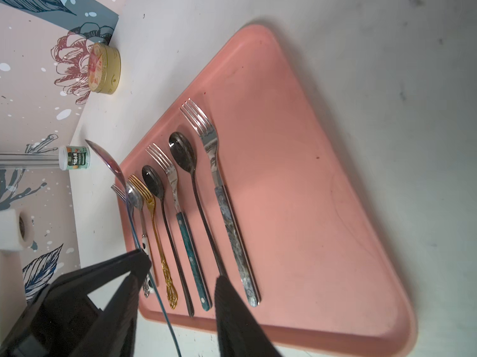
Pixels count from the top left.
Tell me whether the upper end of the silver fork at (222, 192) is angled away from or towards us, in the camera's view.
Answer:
Away
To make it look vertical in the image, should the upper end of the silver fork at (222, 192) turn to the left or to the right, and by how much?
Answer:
Turn it right by 16°
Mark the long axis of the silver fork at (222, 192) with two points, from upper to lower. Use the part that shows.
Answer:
(195, 96) and (254, 306)
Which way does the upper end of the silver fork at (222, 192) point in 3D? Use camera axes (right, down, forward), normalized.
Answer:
x=-0.29, y=-0.94, z=0.19
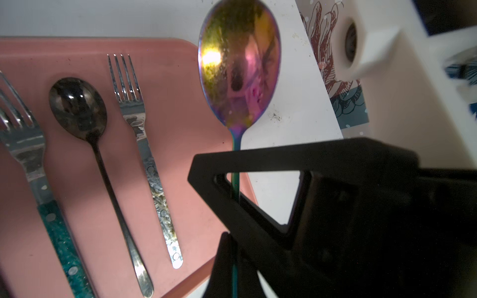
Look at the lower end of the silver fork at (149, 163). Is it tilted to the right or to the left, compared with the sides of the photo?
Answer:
Right
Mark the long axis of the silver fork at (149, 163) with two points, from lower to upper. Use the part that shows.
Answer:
(178, 267) and (117, 54)
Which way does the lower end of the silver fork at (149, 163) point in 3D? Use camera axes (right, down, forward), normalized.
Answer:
x=0.32, y=0.95, z=-0.03
